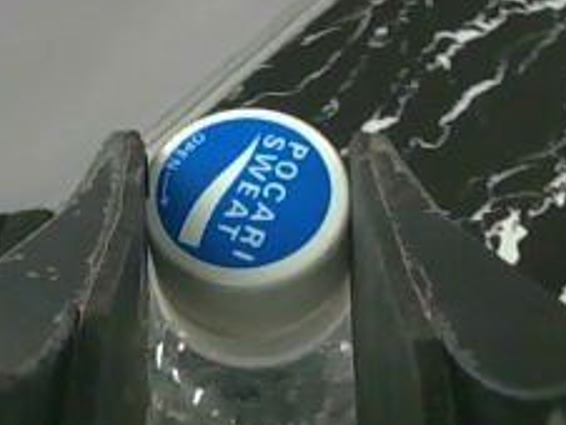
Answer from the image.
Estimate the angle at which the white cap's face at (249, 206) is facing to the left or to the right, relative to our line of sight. Left by 3°.
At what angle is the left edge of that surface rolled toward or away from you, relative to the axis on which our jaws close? Away by 1°.
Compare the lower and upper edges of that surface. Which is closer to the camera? Lower.
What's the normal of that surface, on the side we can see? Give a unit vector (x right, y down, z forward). x=-0.01, y=-0.49, z=-0.87
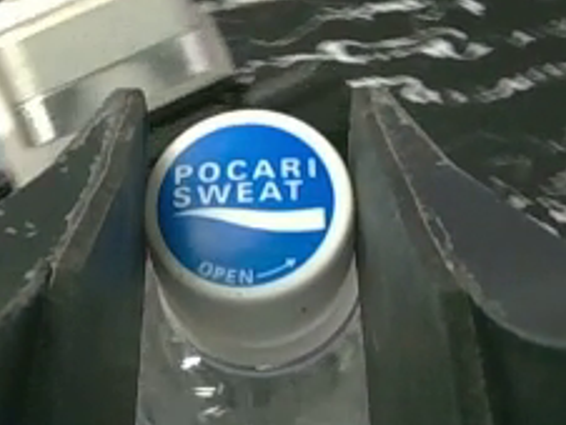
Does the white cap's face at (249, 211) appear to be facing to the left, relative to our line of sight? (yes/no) Yes.
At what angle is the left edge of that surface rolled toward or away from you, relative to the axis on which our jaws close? Away by 7°.
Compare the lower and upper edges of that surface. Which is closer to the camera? Lower.
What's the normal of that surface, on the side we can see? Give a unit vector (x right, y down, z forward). x=-0.11, y=-0.41, z=-0.91
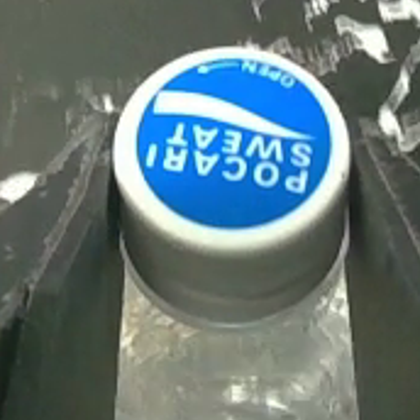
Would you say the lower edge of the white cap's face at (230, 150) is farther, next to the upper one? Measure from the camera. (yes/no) No.
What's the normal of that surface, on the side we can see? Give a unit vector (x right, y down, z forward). x=-0.08, y=-0.36, z=-0.93
